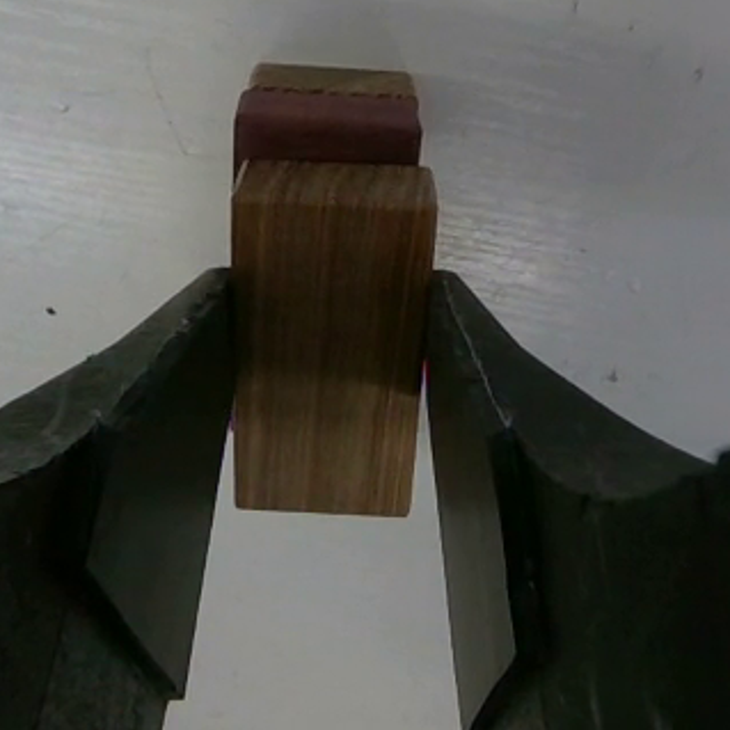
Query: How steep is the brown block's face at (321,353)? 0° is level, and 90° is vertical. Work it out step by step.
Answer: Normal (right, down, forward): (0.00, 0.54, -0.84)
Up: (0.05, 0.58, -0.81)
Result: 4°
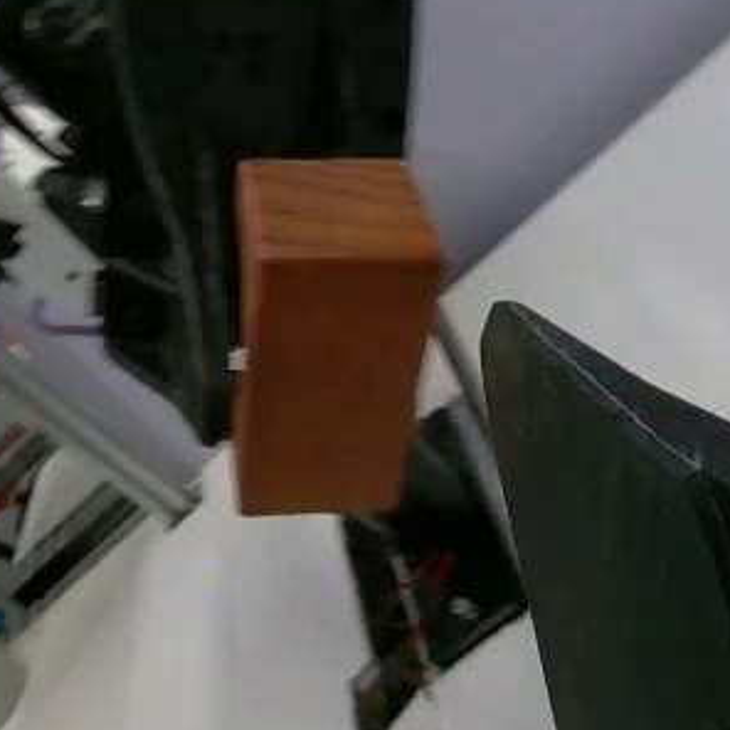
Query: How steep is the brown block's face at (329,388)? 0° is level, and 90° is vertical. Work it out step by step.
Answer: Normal (right, down, forward): (0.15, 0.70, -0.69)
Up: (-0.67, -0.60, -0.44)
Result: 77°
